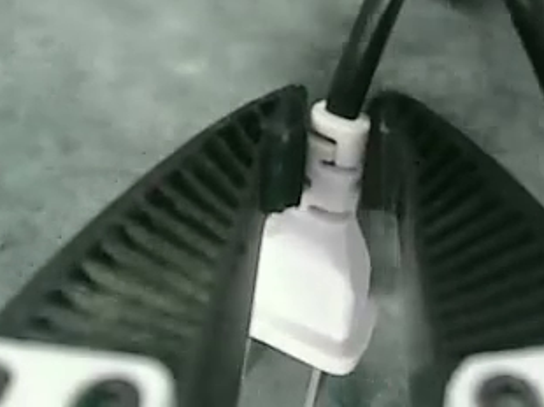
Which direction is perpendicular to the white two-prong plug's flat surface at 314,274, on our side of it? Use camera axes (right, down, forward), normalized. [-0.33, 0.40, -0.86]
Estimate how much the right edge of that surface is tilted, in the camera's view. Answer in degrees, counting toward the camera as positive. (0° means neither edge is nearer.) 18
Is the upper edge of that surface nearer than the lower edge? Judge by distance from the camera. Yes
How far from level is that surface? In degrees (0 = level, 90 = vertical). 5 degrees
